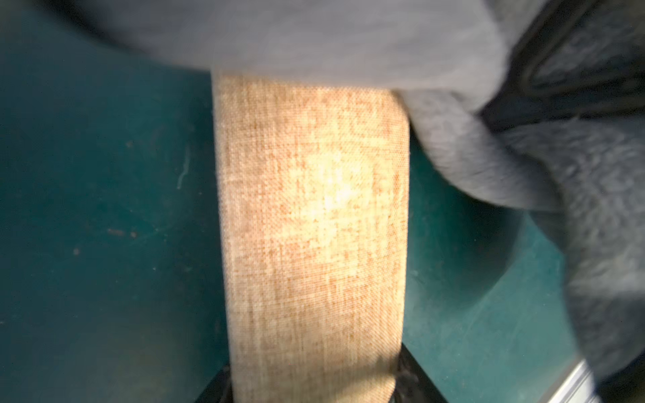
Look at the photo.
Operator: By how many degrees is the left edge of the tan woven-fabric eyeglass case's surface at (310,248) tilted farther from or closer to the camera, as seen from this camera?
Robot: Closer by 11 degrees
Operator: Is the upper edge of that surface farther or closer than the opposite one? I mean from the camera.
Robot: Closer
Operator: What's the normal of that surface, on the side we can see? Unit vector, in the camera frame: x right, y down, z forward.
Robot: [0.23, 0.18, -0.96]
